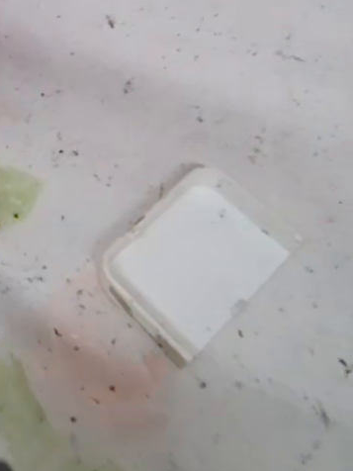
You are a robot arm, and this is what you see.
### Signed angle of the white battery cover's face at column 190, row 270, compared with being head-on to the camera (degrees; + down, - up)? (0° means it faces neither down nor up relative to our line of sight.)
-24

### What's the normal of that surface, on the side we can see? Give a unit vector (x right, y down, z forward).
(0.34, -0.42, -0.84)

